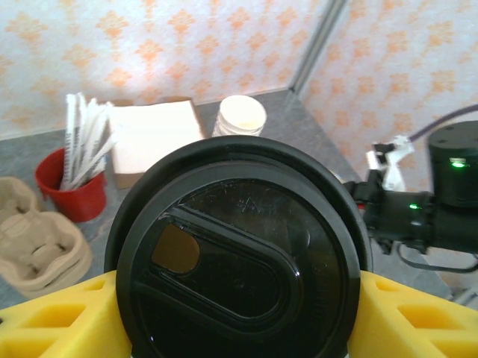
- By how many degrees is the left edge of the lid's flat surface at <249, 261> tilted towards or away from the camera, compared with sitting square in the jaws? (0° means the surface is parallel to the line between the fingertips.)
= 3° towards.
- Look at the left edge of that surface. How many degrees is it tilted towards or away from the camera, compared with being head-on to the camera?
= 5° towards.
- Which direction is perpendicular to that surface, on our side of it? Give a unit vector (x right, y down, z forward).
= (0.04, 0.01, -1.00)
